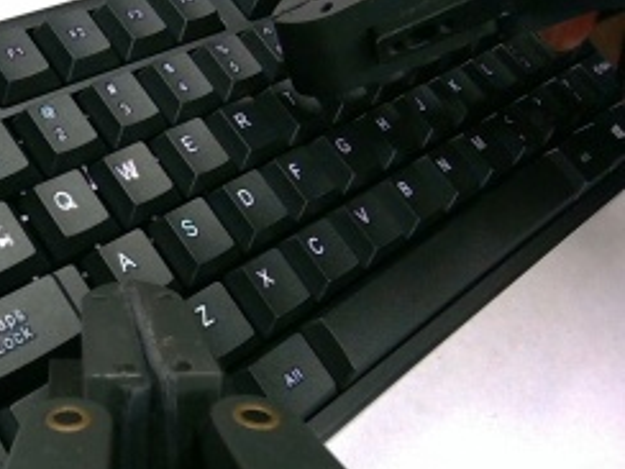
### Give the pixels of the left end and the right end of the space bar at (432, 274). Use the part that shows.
(320, 365) and (570, 162)

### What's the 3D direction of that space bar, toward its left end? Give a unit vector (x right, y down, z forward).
(-0.58, 0.40, -0.71)

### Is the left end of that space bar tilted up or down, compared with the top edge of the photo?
Down

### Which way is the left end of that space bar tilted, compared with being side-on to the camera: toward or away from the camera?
Toward

